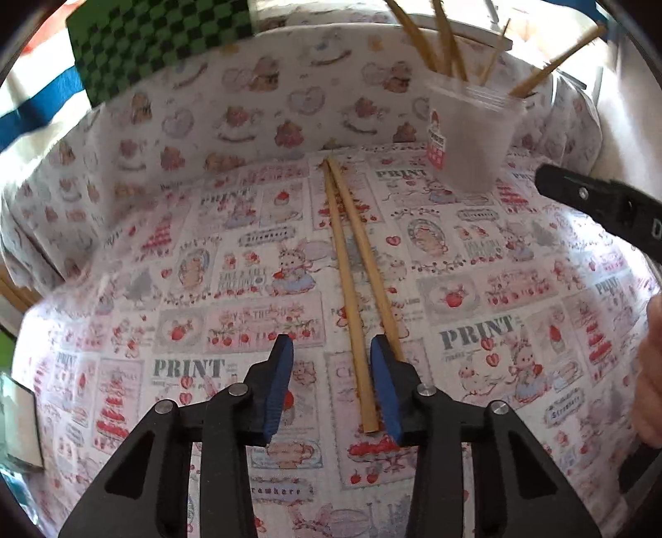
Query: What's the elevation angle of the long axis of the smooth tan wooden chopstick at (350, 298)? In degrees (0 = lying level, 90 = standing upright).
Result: 0 deg
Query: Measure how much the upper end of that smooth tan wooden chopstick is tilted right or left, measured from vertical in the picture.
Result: 10 deg left
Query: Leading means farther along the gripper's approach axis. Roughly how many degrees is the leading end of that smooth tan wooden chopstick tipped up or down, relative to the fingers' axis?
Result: 39 deg up
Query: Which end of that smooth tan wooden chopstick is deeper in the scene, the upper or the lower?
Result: the upper end
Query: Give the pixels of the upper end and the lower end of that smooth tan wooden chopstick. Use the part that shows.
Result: (325, 164) and (371, 432)
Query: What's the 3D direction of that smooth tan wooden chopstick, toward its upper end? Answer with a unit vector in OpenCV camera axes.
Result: [-0.11, -0.79, 0.61]
